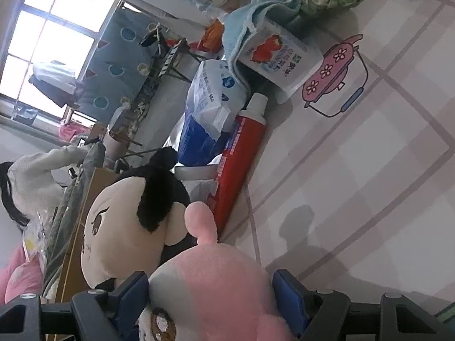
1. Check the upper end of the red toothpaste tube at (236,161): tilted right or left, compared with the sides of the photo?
Right
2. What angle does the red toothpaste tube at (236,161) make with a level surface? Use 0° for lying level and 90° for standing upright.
5 deg
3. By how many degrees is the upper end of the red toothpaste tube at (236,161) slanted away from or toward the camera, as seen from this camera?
Away by 3 deg
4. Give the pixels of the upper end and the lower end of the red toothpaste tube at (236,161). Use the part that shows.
(260,94) and (212,229)
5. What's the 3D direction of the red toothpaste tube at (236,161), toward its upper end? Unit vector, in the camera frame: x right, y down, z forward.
[0.34, -0.94, 0.01]
